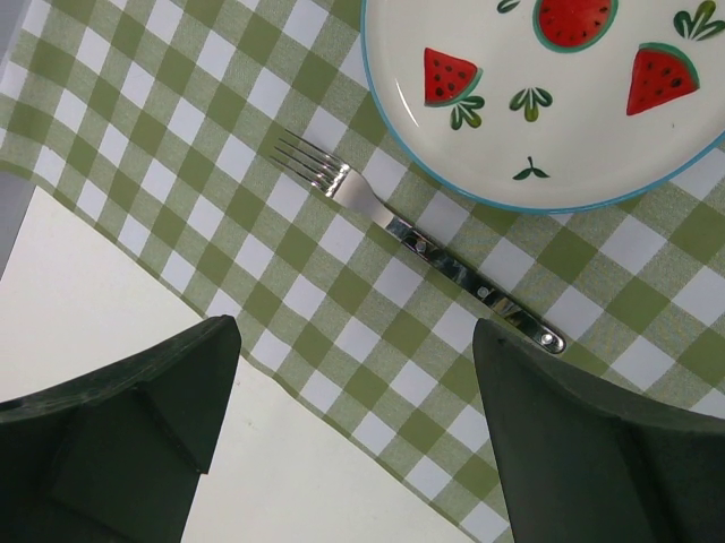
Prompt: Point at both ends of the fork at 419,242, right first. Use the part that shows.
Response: 562,351 and 281,137

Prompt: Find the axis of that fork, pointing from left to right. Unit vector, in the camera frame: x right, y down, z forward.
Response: x=0.77, y=0.61, z=-0.20

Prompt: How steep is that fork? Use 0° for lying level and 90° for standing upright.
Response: 3 deg.

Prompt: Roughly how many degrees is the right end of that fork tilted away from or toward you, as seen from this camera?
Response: Toward by 9 deg.

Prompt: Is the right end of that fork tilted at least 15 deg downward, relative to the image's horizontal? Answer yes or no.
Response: Yes.

